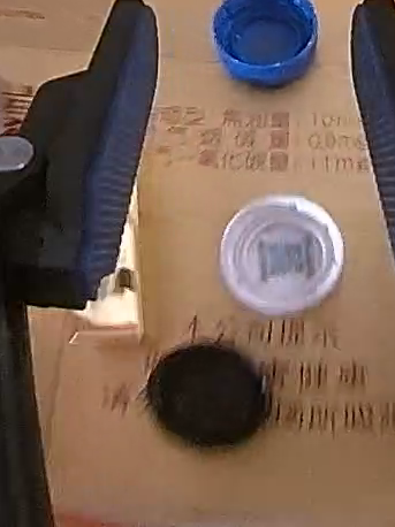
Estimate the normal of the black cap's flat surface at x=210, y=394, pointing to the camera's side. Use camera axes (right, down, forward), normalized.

[-0.25, -0.10, -0.96]

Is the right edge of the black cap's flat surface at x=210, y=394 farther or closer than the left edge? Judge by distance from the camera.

closer

